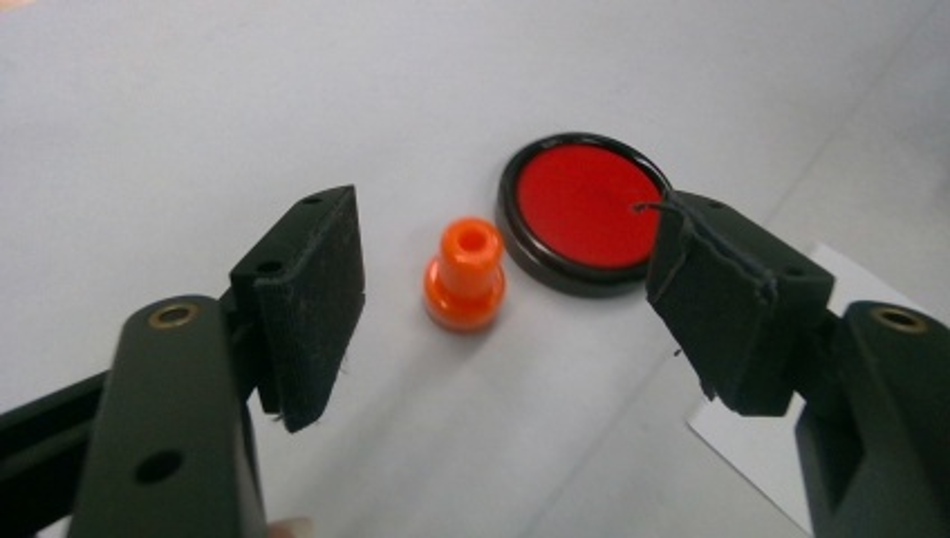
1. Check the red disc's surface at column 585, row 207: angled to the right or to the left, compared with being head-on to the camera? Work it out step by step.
Normal (right, down, forward): x=0.11, y=-0.48, z=-0.87
Result: Right
